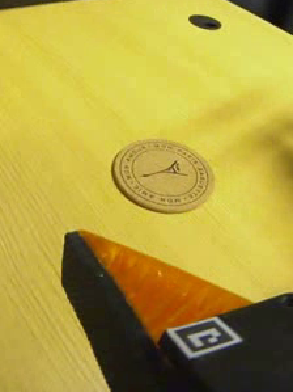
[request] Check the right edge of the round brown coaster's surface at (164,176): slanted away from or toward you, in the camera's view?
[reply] away
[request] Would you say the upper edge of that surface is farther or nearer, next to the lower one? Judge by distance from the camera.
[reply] farther
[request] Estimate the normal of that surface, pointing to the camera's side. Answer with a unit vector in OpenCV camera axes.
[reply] [0.31, -0.61, -0.73]
